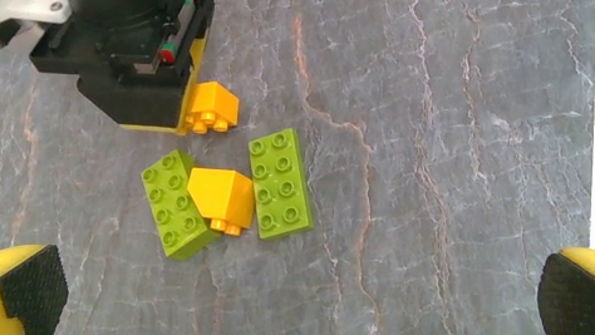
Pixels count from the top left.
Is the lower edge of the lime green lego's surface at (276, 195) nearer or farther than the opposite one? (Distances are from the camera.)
Nearer.

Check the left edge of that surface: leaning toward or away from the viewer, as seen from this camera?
Away.

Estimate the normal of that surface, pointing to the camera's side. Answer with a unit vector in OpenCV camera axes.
(-0.39, -0.29, -0.88)

